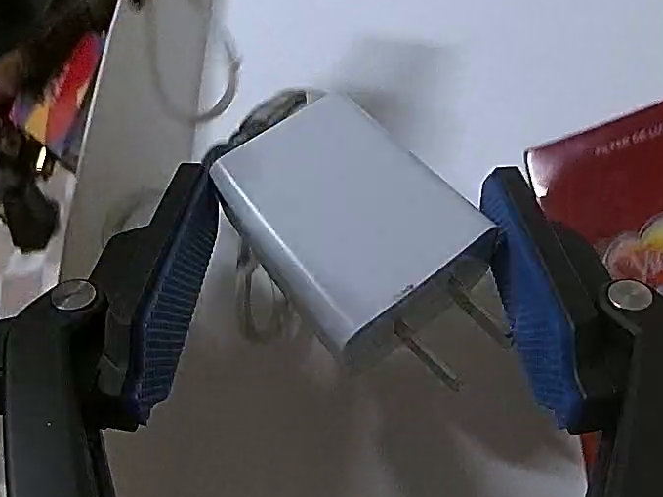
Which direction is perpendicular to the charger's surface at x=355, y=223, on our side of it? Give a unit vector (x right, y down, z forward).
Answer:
[-0.09, -0.48, -0.87]
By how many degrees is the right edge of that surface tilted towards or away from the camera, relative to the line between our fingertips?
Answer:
Towards by 4 deg.
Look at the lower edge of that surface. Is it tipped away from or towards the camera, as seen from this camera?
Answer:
Towards.
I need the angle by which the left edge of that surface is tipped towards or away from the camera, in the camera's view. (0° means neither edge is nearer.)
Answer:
Away by 4 deg.
